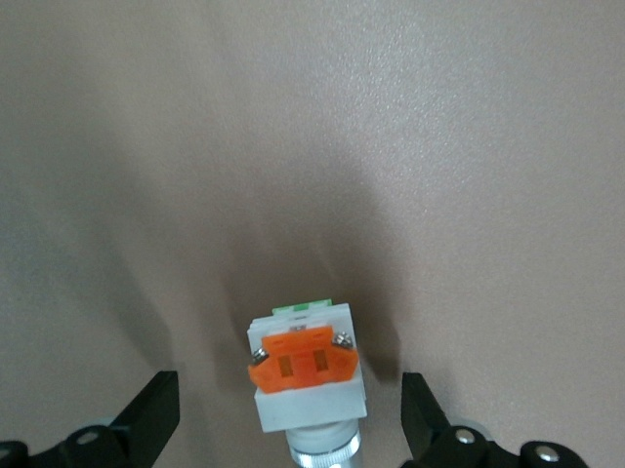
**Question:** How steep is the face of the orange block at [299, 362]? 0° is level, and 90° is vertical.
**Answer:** 1°

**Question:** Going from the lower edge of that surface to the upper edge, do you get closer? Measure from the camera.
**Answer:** yes

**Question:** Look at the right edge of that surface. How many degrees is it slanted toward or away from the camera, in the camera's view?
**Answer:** toward by 5°

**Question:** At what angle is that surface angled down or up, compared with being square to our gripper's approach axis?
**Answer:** down by 4°

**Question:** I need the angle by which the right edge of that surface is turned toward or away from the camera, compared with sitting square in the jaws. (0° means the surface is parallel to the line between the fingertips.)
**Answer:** toward by 2°

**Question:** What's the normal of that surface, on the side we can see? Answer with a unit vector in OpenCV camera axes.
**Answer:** [-0.04, 0.14, -0.99]

